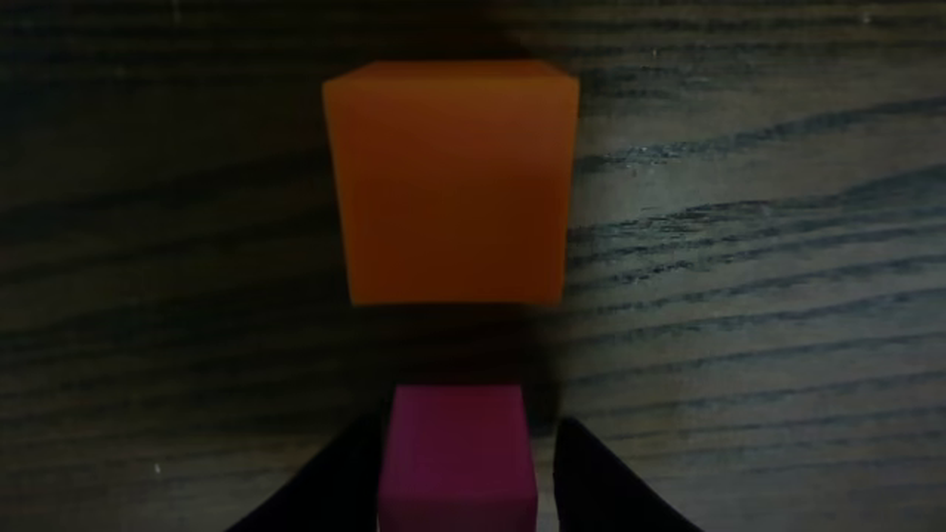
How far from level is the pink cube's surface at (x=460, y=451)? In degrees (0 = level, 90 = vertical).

88 deg

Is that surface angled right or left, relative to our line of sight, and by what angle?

1 deg left

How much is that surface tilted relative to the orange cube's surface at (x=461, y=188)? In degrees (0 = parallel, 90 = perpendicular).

88 deg

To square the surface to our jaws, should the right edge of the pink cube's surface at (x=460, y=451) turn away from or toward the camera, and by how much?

Turn it 1 deg toward the camera

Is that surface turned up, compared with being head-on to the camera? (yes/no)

Yes

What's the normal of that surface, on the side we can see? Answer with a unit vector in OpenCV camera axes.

(0.00, -0.88, -0.47)

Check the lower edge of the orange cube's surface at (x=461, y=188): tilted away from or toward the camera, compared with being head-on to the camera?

Away

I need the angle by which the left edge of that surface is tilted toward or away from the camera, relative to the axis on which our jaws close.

4 deg toward

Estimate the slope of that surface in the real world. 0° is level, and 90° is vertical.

0 deg

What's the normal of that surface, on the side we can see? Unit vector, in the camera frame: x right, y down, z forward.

(0.02, 0.43, -0.90)

